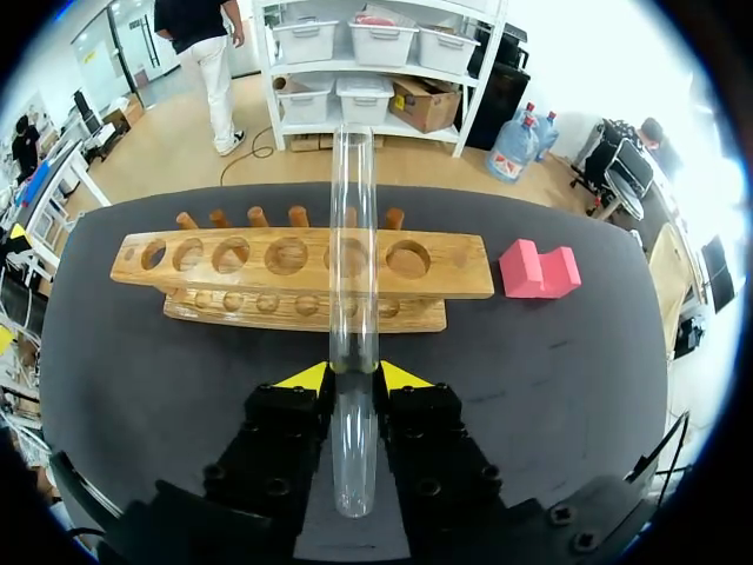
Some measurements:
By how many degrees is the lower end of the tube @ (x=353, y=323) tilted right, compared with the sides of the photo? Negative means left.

0

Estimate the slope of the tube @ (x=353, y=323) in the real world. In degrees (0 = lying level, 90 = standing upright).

18°

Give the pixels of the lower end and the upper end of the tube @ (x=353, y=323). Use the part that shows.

(x=356, y=517) and (x=354, y=125)

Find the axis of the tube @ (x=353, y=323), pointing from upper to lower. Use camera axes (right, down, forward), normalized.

[0.01, 1.00, -0.09]

